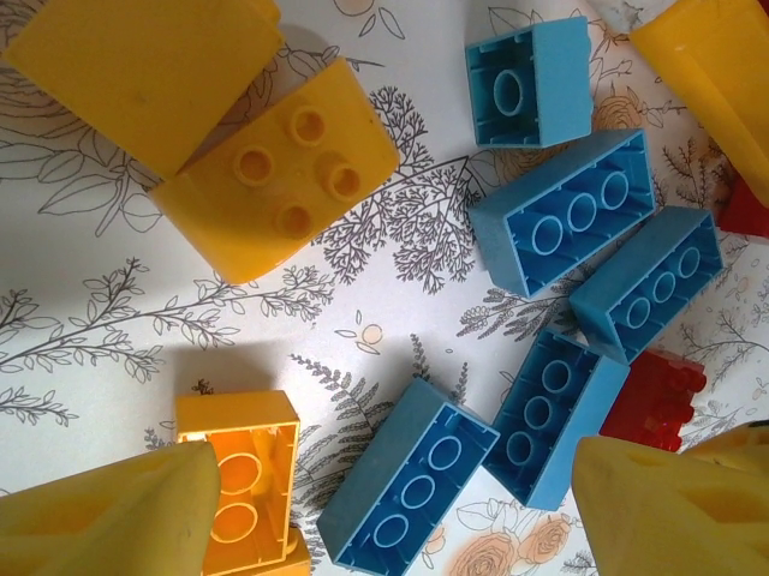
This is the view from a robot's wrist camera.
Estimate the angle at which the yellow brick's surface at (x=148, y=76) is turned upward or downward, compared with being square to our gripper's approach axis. upward by 7 degrees
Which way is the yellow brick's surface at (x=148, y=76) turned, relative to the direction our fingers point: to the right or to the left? to the right
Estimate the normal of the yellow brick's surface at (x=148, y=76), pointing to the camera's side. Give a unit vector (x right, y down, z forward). (0.42, 0.27, -0.86)
